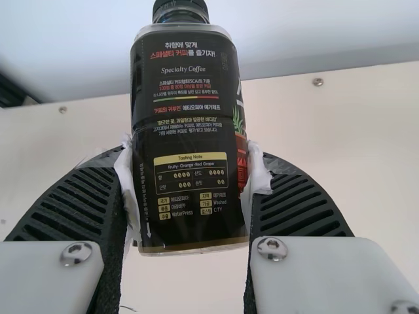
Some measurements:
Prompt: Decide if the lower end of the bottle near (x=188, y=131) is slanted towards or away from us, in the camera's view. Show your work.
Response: Ends: lower (x=192, y=252); upper (x=185, y=0)
Axis, upper to lower (right, down, forward): x=0.04, y=0.98, z=-0.17
Result: Towards us

